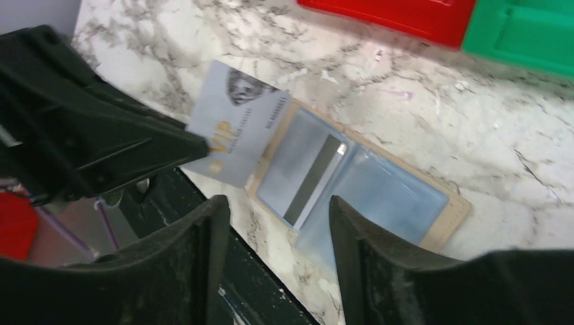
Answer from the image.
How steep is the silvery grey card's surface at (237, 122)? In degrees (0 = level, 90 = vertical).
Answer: 47°
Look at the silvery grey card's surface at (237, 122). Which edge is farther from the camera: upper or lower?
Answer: lower
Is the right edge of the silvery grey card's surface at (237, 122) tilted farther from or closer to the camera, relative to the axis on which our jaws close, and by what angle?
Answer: farther by 1°
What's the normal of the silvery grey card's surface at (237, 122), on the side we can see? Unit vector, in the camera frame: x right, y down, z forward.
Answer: x=0.01, y=0.57, z=-0.82
